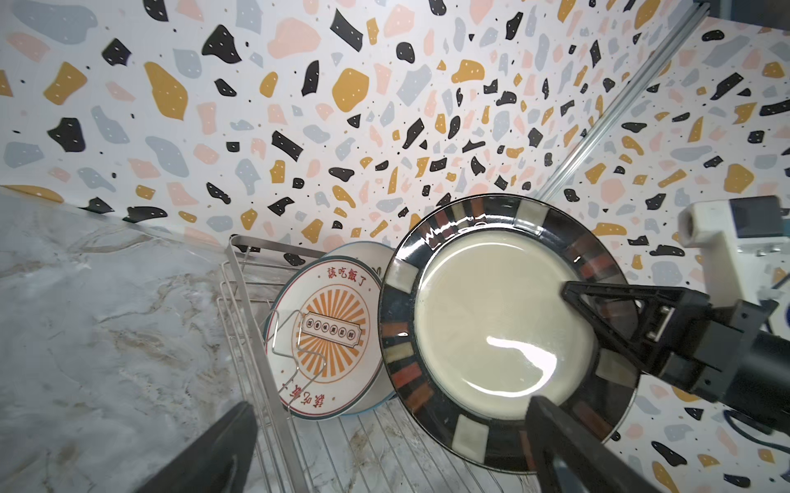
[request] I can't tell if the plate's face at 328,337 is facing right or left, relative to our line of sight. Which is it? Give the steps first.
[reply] Normal (right, down, forward): [-0.34, -0.42, -0.84]
Result: left
